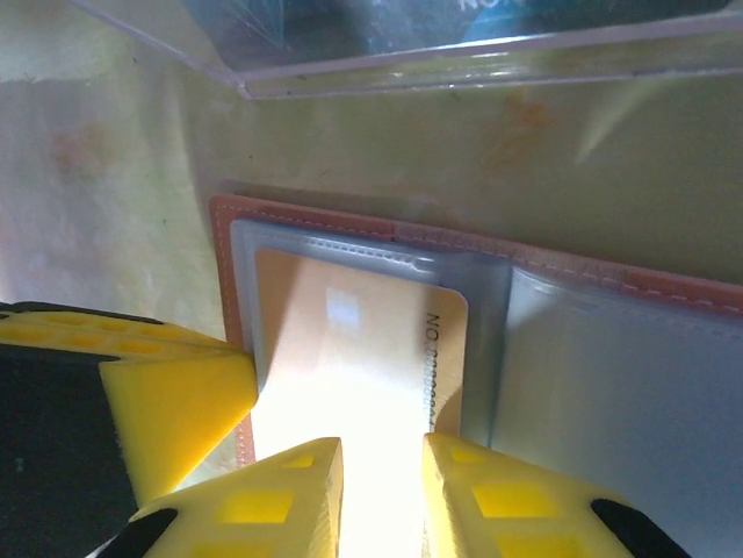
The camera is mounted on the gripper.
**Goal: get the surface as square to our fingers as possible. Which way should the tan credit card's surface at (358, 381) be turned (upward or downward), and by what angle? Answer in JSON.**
{"turn": "down", "degrees": 3}

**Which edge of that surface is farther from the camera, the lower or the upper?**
The lower edge

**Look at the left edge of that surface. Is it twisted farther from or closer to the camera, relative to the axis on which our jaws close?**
Farther

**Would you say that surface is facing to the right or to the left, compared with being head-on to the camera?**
Left

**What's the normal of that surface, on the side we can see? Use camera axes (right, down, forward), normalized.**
[-0.54, 0.32, -0.78]

